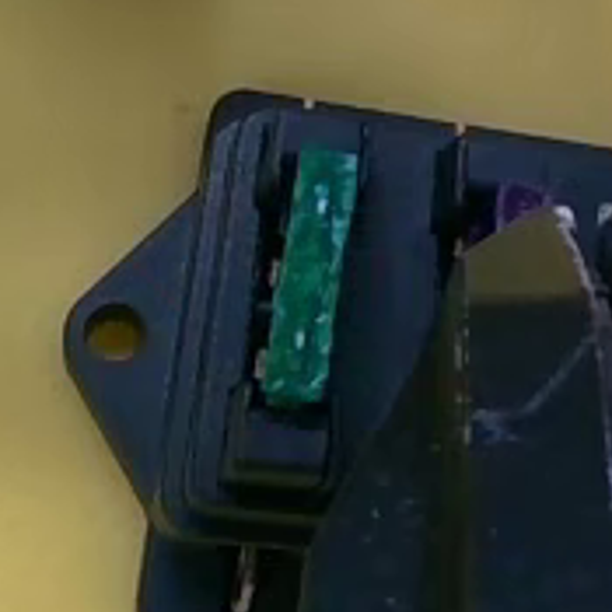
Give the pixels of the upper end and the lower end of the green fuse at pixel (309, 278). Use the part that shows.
(331, 150) and (287, 408)

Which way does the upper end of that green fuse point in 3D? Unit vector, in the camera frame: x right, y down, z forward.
(0.15, -0.96, 0.25)

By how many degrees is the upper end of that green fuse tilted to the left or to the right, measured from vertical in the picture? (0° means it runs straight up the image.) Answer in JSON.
{"direction": "right", "degrees": 9}

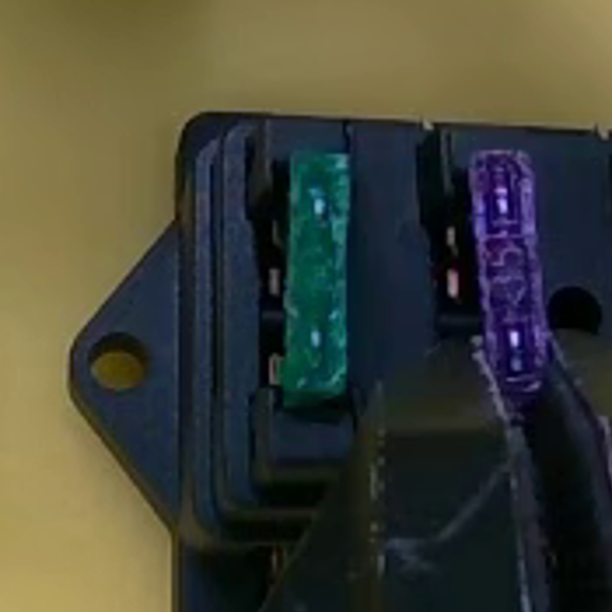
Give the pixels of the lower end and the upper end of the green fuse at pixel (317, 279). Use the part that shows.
(313, 404) and (321, 154)

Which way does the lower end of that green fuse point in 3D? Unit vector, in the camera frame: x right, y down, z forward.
(-0.03, 0.96, -0.27)

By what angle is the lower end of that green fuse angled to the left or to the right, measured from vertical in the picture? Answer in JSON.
{"direction": "left", "degrees": 2}

